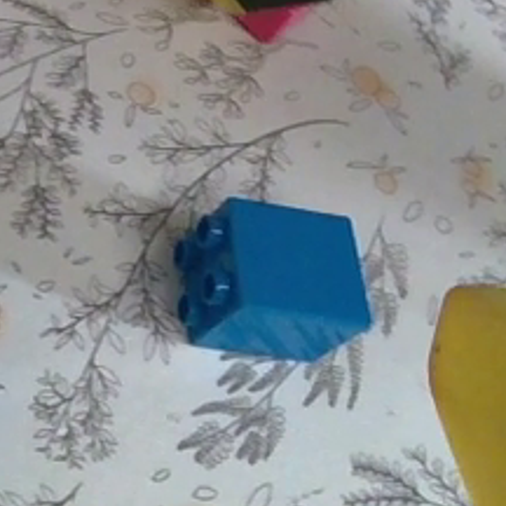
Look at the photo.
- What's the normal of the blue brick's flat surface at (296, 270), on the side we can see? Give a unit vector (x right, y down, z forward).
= (0.47, -0.38, -0.80)
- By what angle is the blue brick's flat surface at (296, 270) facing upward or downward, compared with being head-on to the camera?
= up by 25°
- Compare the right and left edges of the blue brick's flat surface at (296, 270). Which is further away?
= right
